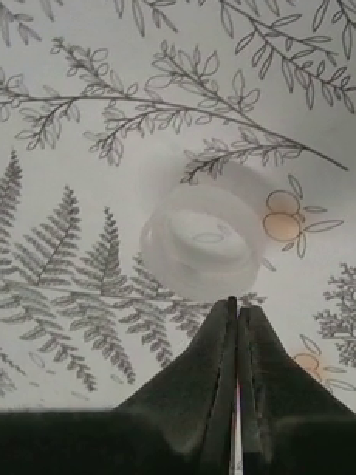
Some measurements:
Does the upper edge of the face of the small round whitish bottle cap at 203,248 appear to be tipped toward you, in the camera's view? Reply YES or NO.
YES

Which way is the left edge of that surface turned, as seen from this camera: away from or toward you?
away

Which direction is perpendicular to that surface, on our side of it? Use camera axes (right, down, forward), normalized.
x=-0.33, y=0.56, z=-0.76

